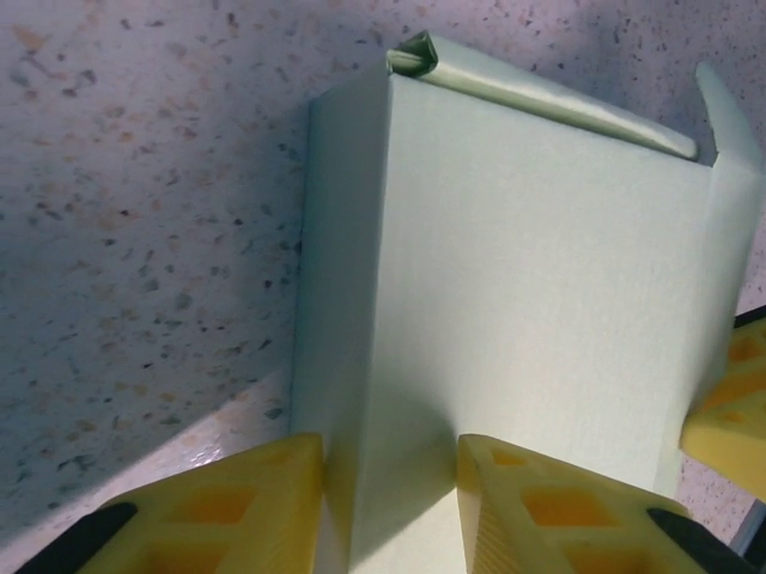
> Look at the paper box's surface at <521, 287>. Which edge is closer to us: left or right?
left
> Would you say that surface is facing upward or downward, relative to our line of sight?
down
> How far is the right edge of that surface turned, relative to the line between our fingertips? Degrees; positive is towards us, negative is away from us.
-32
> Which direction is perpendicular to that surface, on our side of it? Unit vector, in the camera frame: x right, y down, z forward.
x=0.52, y=0.15, z=-0.84
